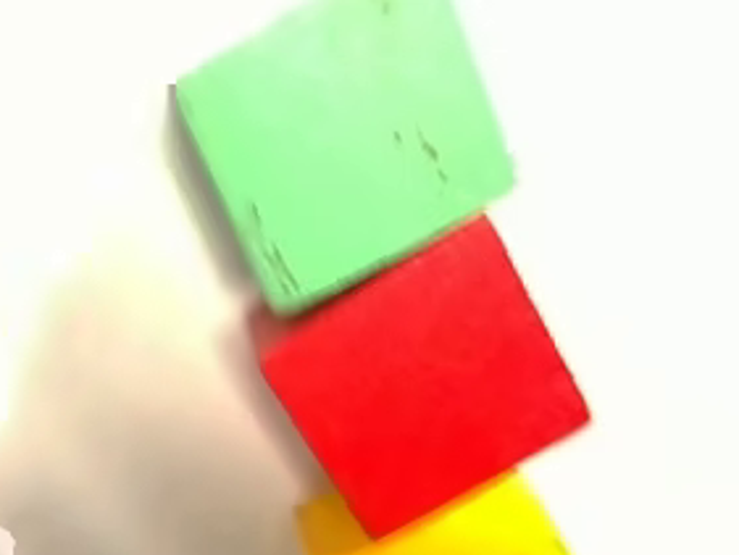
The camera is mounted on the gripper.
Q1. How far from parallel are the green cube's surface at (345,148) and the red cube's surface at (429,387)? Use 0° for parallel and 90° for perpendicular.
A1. 1 deg

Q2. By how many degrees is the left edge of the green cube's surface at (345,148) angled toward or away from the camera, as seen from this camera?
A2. Toward by 6 deg

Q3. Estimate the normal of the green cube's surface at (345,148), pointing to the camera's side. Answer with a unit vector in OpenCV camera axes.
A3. [0.14, 0.11, -0.98]

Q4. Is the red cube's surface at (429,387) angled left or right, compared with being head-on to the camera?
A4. Right

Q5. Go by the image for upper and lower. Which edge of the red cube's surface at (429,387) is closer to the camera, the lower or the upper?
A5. Upper

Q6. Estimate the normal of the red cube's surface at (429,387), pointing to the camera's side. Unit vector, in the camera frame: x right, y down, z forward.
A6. [0.15, 0.12, -0.98]

